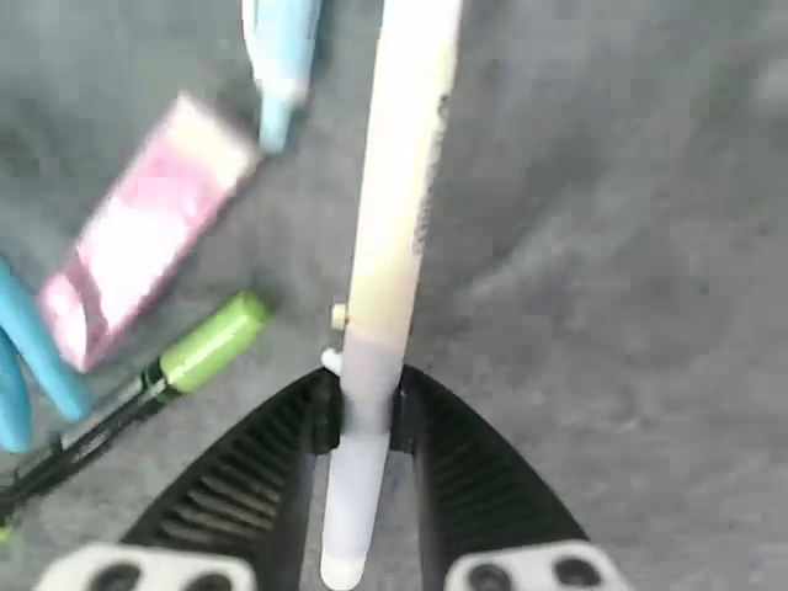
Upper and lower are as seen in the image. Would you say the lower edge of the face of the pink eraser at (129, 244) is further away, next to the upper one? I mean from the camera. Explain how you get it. Normal (right, down, forward): x=0.02, y=0.32, z=-0.95
Result: yep
